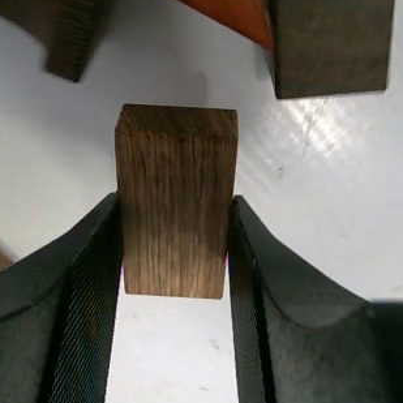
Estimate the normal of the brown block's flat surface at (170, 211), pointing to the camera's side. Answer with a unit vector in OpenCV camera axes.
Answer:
[0.02, 0.62, -0.78]
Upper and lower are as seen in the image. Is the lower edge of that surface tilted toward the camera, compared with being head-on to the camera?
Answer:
nope
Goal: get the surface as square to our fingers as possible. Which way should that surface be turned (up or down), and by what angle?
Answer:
turn it 18 deg down
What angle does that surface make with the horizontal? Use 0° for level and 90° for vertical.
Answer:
3 deg
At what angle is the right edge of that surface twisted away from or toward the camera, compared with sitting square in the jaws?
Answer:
1 deg away from the camera
